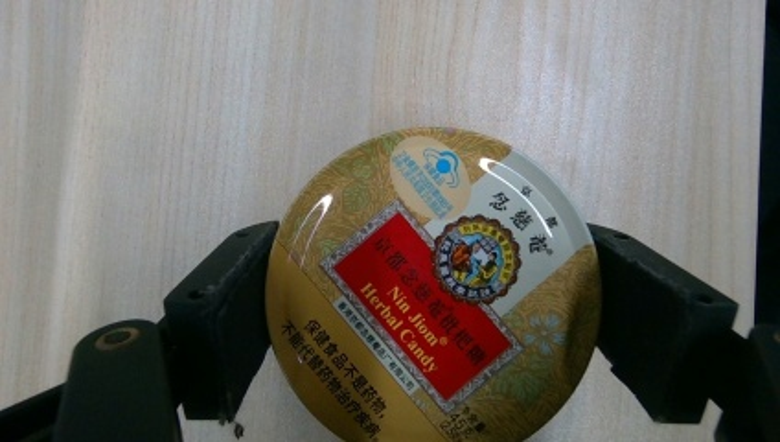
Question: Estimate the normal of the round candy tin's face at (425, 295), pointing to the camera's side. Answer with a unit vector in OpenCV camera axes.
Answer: [0.01, -0.03, -1.00]

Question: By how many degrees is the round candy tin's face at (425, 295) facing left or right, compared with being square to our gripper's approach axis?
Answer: Right by 1°

